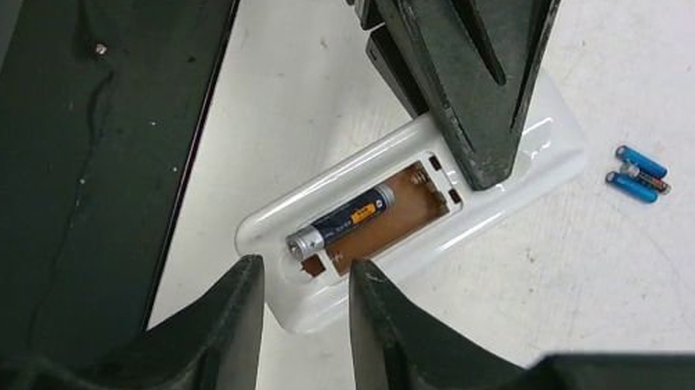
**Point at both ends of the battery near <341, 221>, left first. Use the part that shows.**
<290, 253> and <392, 190>

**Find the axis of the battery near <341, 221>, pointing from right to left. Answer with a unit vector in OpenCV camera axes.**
[-0.82, 0.50, -0.29]

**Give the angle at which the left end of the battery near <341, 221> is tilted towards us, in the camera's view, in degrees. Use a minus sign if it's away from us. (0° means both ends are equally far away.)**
15

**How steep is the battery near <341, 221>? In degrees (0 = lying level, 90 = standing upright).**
4 deg

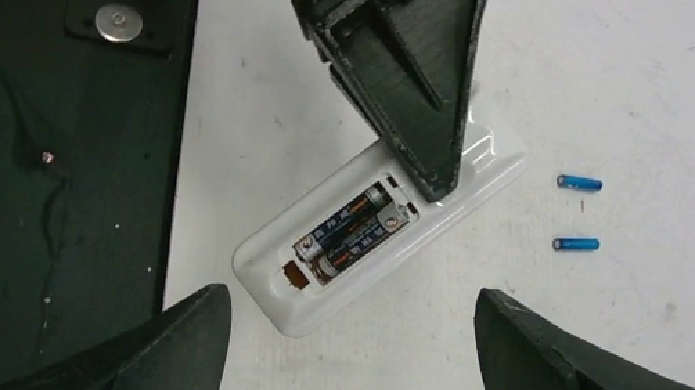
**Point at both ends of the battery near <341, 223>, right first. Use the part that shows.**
<384, 190> and <298, 256>

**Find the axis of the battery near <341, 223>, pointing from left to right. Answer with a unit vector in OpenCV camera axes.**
[0.79, -0.61, -0.01]

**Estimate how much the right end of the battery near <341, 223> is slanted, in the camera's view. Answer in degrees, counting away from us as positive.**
-3

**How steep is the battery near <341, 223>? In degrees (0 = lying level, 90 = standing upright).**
25 deg

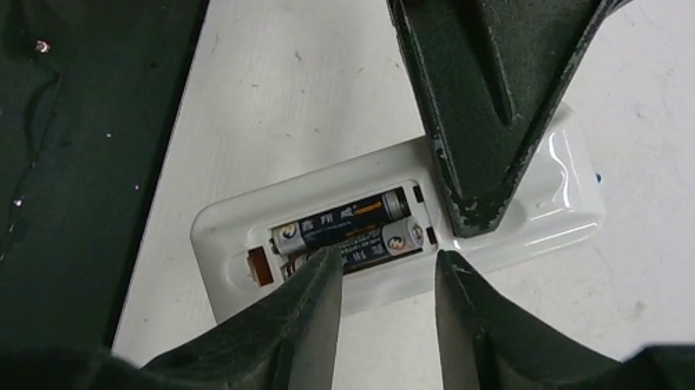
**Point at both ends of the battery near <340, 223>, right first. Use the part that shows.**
<406, 200> and <272, 246>

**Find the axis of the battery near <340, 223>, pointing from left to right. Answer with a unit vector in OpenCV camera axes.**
[0.93, -0.33, -0.16]

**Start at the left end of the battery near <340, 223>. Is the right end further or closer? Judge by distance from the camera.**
closer

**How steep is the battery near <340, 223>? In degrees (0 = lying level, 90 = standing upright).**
33 deg

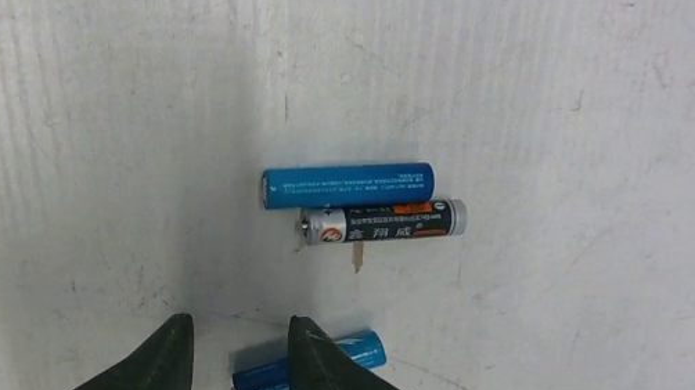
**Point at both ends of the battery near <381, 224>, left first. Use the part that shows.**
<301, 230> and <466, 217>

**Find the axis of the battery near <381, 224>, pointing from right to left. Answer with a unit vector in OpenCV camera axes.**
[-0.96, 0.06, -0.29]

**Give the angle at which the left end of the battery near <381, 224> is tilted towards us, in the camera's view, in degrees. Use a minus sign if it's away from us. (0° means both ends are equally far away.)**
20

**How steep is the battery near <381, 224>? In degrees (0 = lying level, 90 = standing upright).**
1 deg

